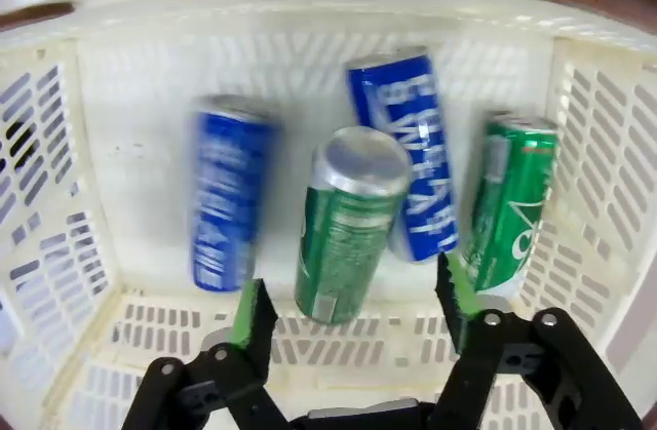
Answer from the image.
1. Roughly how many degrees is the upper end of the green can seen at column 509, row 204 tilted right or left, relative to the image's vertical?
11 deg right
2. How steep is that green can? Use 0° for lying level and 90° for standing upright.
3 deg
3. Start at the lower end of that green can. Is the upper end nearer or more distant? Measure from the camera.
Nearer
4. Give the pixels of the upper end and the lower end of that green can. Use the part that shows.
column 523, row 114 and column 488, row 293
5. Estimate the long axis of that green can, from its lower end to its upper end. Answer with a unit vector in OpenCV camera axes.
x=0.00, y=-0.90, z=-0.43
